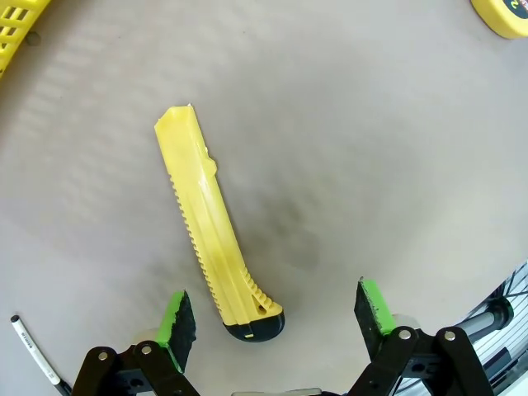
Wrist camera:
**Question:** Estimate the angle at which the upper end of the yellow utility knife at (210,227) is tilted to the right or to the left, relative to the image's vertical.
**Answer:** 20° left

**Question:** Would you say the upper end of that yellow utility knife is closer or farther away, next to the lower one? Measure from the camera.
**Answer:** closer

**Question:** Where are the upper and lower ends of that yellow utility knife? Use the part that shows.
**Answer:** (170,108) and (258,344)

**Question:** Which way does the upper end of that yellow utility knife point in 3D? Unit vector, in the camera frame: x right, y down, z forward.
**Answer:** x=-0.29, y=-0.93, z=-0.24

